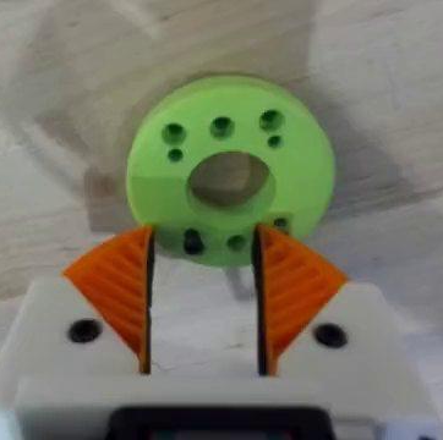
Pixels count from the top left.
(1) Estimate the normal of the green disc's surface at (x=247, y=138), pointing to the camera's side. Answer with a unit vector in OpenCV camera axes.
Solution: x=0.06, y=0.55, z=-0.84
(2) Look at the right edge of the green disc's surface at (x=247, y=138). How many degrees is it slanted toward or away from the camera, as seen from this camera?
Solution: Away from the camera by 7 degrees
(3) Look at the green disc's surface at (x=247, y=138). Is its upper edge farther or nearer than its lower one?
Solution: Nearer
